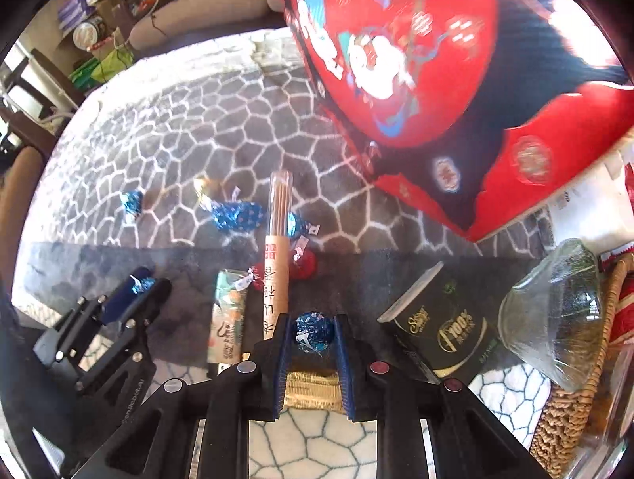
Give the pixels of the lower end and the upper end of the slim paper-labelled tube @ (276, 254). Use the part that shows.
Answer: (274, 339) and (282, 169)
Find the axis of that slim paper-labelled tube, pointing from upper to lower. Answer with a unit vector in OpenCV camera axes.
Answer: (-0.01, 0.95, -0.31)
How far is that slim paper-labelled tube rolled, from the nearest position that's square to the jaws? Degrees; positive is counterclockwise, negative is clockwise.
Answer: -1
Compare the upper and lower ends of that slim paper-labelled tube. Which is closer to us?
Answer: Lower.
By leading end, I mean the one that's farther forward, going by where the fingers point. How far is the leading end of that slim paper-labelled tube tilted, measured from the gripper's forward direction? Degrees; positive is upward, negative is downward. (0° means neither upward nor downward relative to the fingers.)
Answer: 62
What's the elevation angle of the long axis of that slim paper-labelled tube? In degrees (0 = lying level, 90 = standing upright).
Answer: 0°.
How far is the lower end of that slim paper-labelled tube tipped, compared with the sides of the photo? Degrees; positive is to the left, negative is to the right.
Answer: 3
